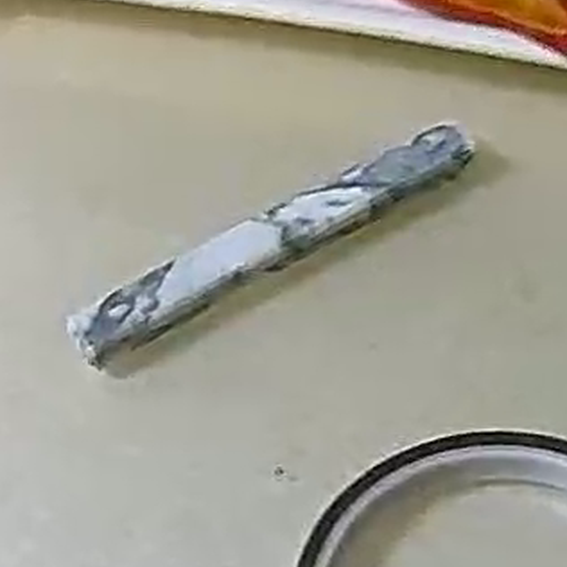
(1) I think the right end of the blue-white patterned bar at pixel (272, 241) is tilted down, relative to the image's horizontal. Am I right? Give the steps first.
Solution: Ends: right (471, 139); left (76, 348)
Result: nope
